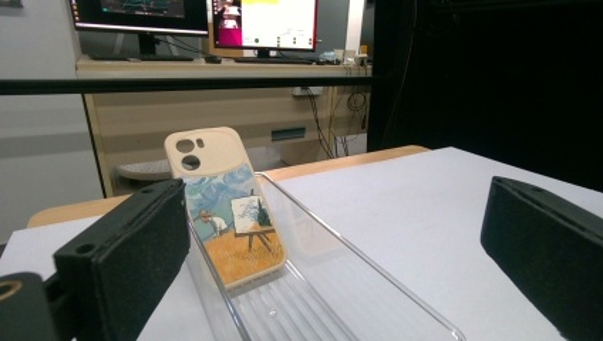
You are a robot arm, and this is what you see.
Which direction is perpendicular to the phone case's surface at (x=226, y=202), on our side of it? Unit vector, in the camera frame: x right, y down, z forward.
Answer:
(0.37, -0.50, -0.79)
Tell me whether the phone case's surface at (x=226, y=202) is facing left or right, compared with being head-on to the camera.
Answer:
right
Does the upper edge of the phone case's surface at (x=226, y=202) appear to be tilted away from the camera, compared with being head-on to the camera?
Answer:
yes
